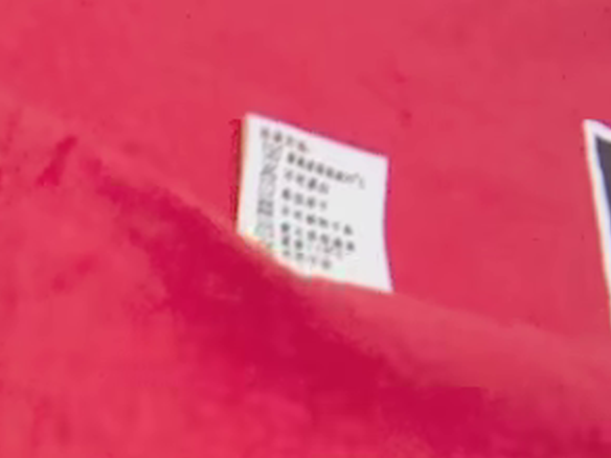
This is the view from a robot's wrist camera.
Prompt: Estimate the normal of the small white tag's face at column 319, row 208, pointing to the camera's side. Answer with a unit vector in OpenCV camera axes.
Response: x=0.58, y=-0.47, z=-0.66

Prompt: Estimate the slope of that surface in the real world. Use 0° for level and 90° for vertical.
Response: 5 degrees

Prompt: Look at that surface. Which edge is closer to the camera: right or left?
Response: the left edge

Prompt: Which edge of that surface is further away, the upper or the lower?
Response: the upper edge

